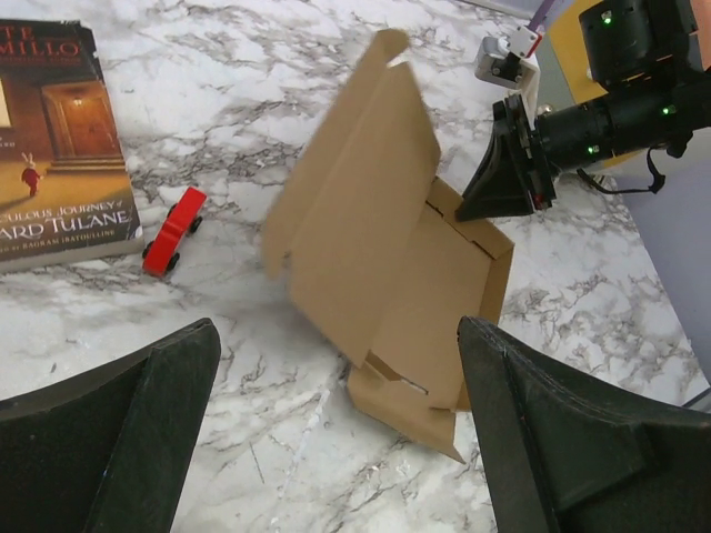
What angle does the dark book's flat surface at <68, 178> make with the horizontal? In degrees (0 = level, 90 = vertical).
4°
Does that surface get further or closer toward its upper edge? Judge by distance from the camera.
further
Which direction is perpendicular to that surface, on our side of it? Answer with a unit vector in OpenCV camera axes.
(0.40, -0.33, -0.85)
